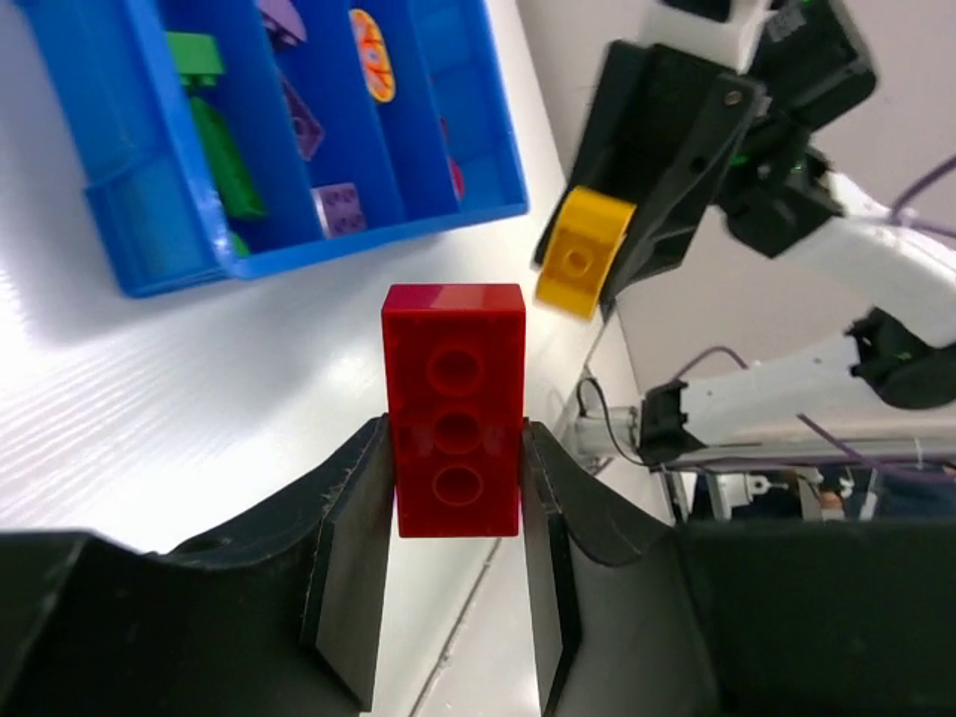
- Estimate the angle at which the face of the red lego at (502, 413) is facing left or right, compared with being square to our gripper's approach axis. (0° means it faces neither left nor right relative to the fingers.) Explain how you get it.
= Normal (right, down, forward): [0.02, 0.42, -0.91]
Fingers: [0.00, -0.76, 0.65]
Result: 1 degree right.
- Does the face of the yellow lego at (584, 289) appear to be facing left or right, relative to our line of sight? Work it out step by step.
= Normal (right, down, forward): [-0.44, 0.42, -0.79]
Result: Left.
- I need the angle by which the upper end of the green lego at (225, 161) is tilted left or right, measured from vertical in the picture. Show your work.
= Ends: upper (199, 95); lower (249, 222)
Result: 22 degrees left.
